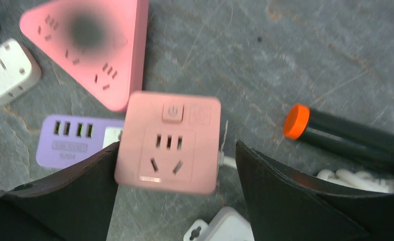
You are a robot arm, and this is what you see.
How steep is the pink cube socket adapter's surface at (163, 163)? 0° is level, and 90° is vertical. 3°.
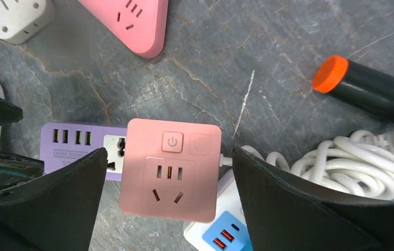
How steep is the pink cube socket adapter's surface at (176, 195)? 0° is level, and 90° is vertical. 8°.
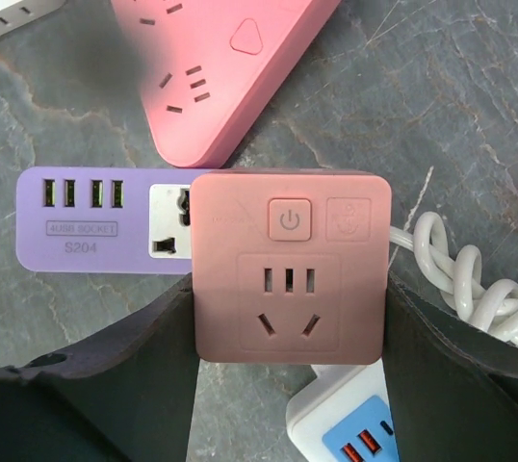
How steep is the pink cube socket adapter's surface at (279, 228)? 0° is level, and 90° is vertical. 1°.
